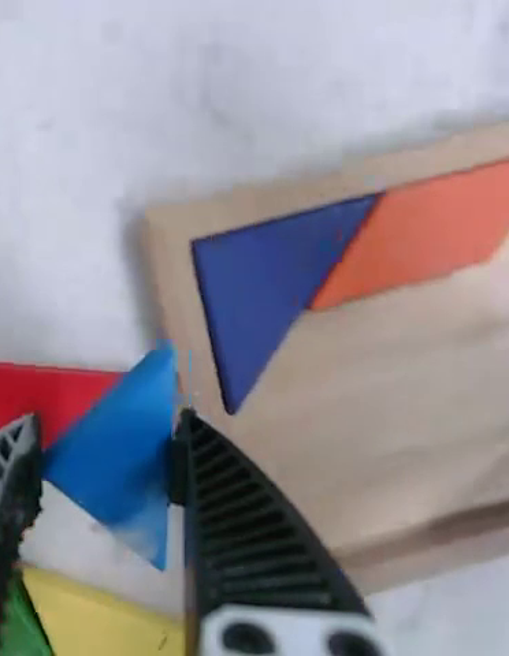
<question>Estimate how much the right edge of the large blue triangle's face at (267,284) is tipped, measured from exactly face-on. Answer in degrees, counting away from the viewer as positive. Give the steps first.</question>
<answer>Normal (right, down, forward): x=0.29, y=0.19, z=-0.94
Result: 18</answer>
